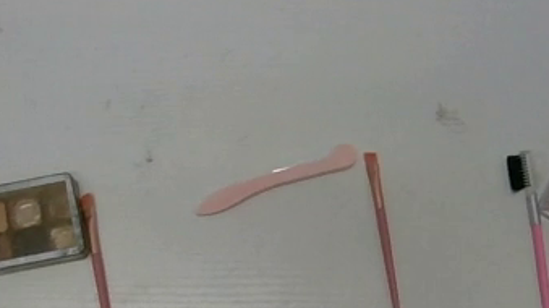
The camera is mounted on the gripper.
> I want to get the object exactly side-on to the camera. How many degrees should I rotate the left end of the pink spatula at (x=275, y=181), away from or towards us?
turn it away from us by 7°
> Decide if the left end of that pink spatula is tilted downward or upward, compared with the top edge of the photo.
down
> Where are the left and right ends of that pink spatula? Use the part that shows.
(x=194, y=207) and (x=359, y=155)
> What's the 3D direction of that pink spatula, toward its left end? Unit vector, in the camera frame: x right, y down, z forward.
x=-0.95, y=0.29, z=-0.12
